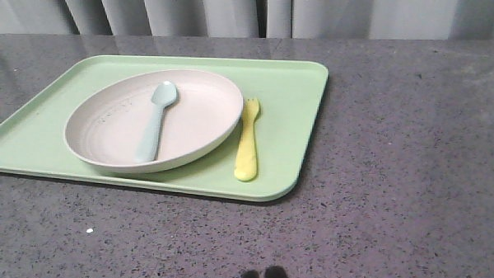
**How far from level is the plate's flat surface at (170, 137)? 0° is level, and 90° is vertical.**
0°.

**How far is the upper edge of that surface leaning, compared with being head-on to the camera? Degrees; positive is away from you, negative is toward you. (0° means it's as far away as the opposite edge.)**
57

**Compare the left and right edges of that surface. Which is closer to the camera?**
The right edge.

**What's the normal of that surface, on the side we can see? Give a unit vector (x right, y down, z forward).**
(-0.11, -0.82, -0.57)

